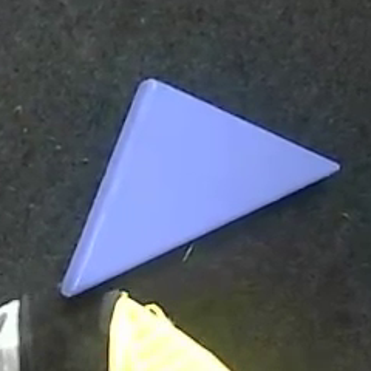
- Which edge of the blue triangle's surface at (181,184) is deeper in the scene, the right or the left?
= The right edge.
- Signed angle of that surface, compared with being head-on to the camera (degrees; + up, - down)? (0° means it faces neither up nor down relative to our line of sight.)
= 1
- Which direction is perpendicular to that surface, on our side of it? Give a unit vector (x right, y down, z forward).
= (0.33, -0.01, -0.95)
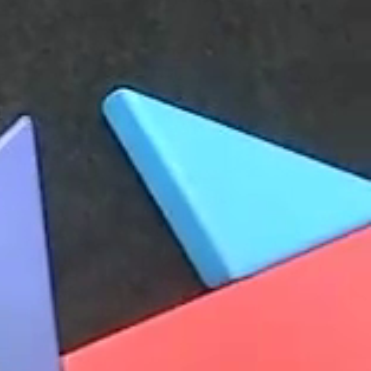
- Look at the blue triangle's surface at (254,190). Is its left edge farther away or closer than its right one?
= Closer.
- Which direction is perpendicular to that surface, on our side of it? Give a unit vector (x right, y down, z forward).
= (0.49, -0.29, -0.82)
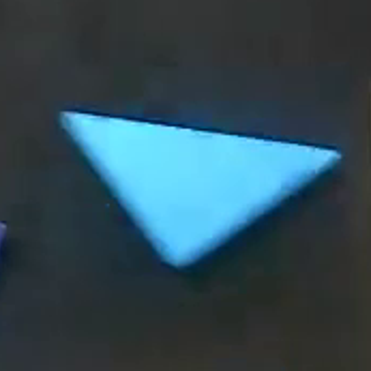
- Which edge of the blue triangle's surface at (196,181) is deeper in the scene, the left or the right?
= The right edge.
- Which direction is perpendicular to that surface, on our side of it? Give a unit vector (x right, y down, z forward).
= (0.16, -0.08, -0.98)
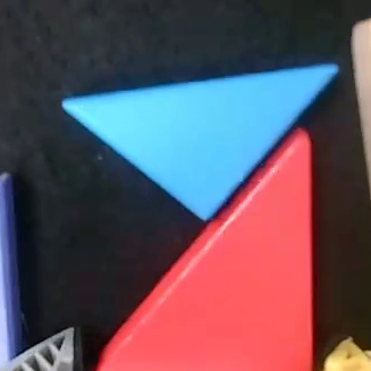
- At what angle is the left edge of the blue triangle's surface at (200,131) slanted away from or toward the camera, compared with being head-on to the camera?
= 6 degrees toward the camera.
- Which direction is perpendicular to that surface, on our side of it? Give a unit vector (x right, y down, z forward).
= (0.08, 0.16, -0.98)
